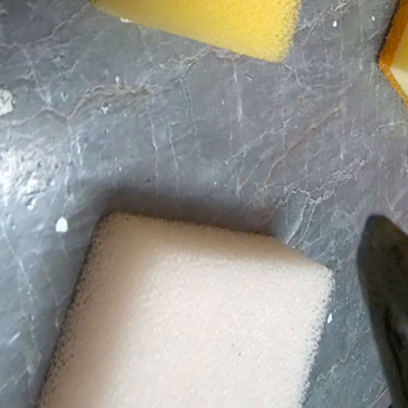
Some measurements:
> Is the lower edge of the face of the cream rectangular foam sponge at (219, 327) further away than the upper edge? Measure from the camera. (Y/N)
Y
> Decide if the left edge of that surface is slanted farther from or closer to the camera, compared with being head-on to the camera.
Closer
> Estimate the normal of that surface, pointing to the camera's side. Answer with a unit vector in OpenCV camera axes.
(0.70, 0.37, -0.61)
